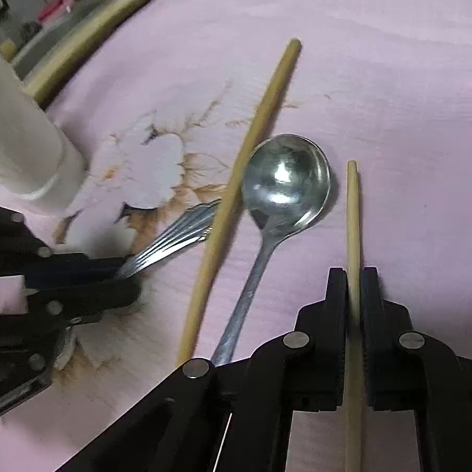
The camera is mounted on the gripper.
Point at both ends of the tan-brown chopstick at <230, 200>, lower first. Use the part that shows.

<183, 367> and <298, 40>

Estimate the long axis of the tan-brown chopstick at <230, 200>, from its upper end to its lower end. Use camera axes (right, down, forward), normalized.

[-0.30, 0.92, -0.27]

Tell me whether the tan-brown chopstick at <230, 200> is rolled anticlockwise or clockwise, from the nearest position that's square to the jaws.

clockwise

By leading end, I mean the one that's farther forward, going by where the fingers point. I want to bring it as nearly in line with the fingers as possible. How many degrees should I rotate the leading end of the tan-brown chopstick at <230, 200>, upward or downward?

turn it 47 deg downward

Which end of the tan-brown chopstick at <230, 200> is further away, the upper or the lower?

the upper end

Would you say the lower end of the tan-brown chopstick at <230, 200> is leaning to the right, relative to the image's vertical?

no

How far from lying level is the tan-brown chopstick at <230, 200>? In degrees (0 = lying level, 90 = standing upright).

0 deg

